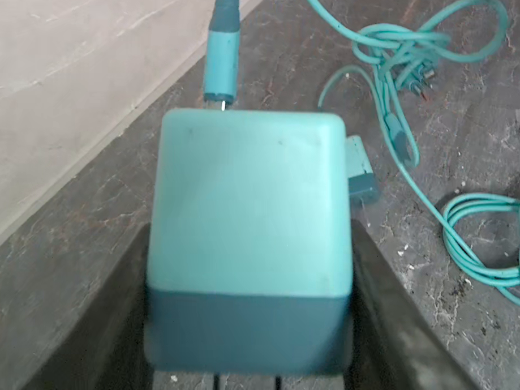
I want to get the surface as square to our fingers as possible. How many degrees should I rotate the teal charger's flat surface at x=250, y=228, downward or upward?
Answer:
Turn it 42 degrees down.
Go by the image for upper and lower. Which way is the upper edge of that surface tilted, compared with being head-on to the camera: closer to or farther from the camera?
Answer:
Closer.
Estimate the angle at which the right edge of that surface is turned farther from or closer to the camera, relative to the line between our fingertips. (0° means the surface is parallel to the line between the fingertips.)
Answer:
1 degree closer.
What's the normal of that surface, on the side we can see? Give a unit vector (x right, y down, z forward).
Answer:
(0.01, 0.12, -0.99)
